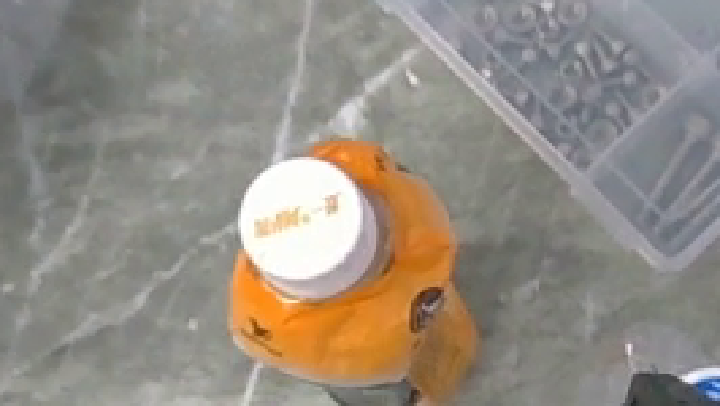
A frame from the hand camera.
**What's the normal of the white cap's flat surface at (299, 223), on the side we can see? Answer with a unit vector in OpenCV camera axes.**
(-0.13, -0.21, -0.97)

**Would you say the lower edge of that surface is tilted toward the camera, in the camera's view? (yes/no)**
Yes.

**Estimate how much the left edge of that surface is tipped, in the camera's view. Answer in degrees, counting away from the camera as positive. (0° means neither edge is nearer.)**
10

